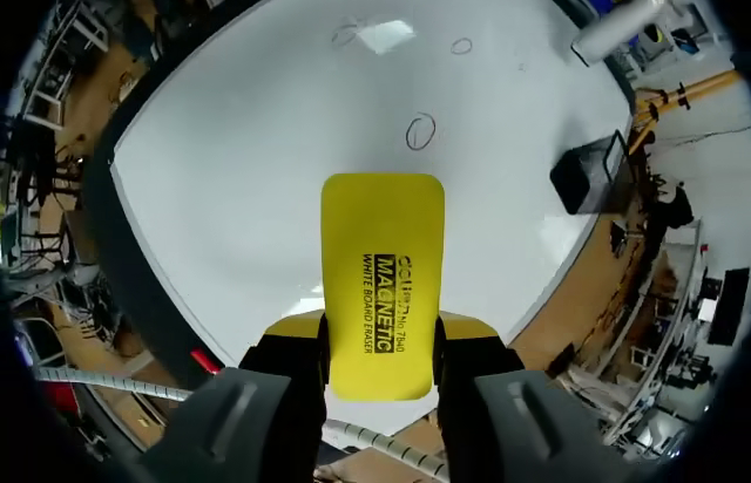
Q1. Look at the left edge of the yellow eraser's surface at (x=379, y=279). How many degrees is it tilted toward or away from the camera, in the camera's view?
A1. 4 deg toward

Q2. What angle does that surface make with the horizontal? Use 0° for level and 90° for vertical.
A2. 9 deg

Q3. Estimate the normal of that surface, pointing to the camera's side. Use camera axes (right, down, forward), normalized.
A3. (0.05, -0.06, -1.00)

